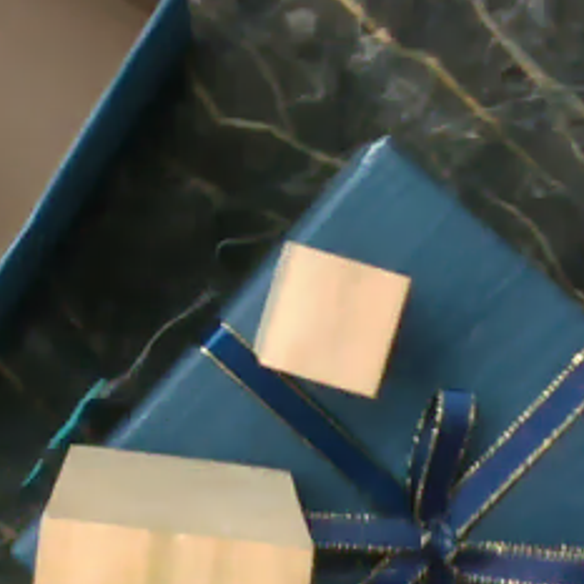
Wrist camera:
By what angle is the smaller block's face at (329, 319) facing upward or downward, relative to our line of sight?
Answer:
0 deg.
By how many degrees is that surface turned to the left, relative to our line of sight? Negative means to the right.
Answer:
-6
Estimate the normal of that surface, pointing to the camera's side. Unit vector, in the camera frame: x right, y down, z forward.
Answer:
x=0.07, y=-0.03, z=-1.00
